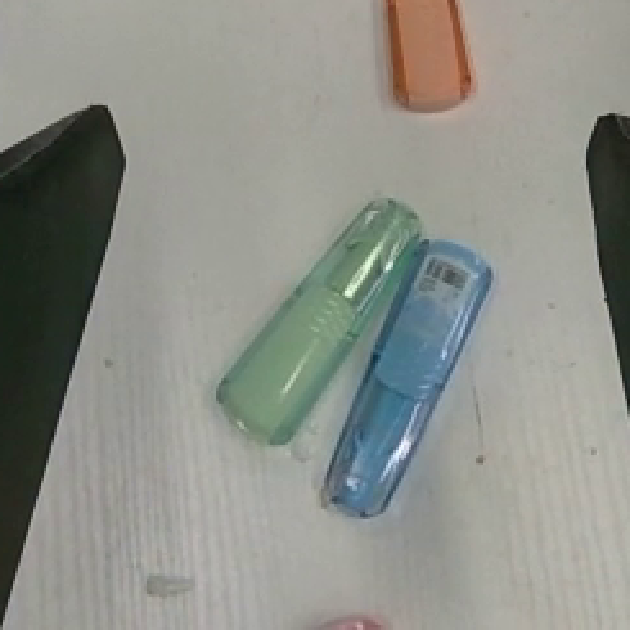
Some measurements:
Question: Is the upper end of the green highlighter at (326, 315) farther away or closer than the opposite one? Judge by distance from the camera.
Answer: farther away

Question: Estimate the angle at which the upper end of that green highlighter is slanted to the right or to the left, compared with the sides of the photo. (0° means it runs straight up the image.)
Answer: 35 deg right

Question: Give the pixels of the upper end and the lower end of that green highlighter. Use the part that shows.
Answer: (404, 205) and (244, 431)

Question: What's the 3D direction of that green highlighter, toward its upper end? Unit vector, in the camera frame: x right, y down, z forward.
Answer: x=0.58, y=-0.80, z=0.16

